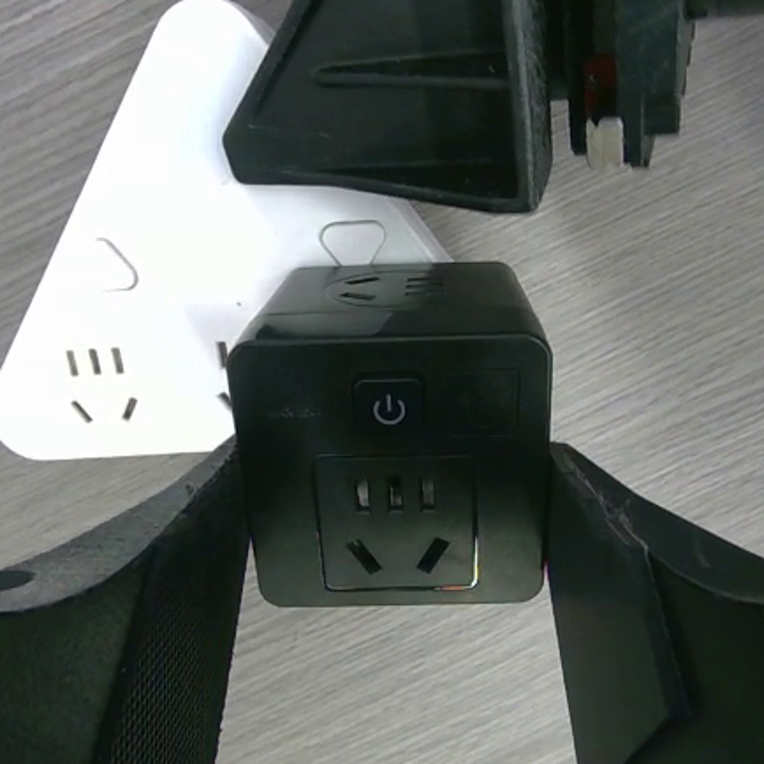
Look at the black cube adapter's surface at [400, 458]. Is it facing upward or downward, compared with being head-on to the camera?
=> down
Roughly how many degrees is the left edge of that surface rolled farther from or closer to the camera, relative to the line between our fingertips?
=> 2° farther
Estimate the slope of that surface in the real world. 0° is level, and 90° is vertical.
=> 11°
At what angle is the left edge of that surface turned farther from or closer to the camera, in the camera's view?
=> 3° farther
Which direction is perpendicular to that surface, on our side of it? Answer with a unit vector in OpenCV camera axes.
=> (-0.07, 0.34, -0.94)
